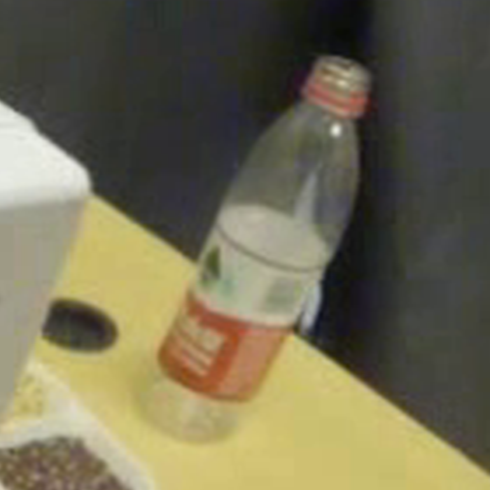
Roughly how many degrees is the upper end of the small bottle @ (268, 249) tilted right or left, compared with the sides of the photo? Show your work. Ends: upper (345, 59); lower (173, 433)
Result: right by 25°
